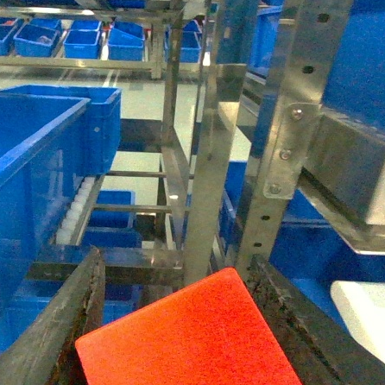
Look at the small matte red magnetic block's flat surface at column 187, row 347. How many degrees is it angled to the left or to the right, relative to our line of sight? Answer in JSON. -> {"direction": "right", "degrees": 3}
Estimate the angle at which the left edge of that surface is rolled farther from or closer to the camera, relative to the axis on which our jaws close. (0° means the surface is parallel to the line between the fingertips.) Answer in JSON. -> {"direction": "farther", "degrees": 2}
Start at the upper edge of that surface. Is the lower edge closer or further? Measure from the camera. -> closer
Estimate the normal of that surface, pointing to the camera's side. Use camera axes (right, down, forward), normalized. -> [0.06, -0.60, -0.80]
